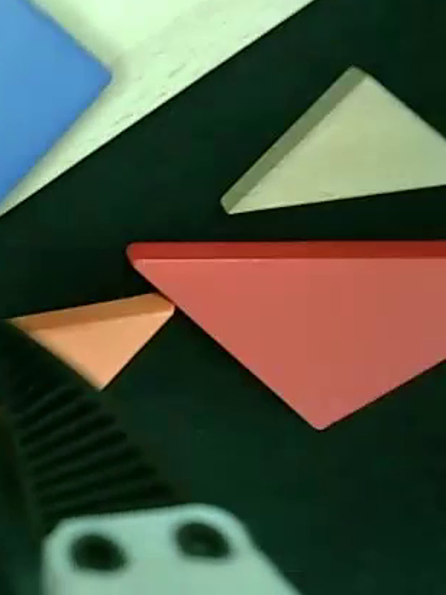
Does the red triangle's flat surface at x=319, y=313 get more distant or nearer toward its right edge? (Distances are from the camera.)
More distant
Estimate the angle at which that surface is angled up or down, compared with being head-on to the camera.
37 degrees down
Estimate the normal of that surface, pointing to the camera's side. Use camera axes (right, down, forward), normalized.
x=0.24, y=0.56, z=-0.79
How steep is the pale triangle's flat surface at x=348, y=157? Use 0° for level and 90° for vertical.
2 degrees
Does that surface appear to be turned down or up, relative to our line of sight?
Down
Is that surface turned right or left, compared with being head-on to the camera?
Right
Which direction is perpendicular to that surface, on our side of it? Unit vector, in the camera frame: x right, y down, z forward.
x=0.24, y=0.54, z=-0.81
